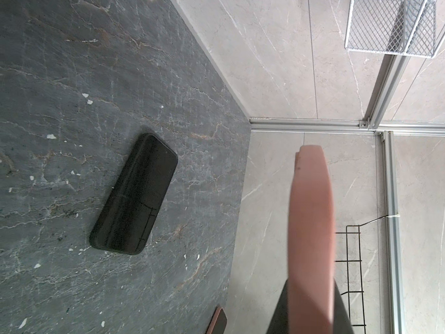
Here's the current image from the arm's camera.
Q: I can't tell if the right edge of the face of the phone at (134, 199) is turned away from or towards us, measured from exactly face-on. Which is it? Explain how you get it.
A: Normal (right, down, forward): (0.88, 0.03, -0.48)
Result: Away
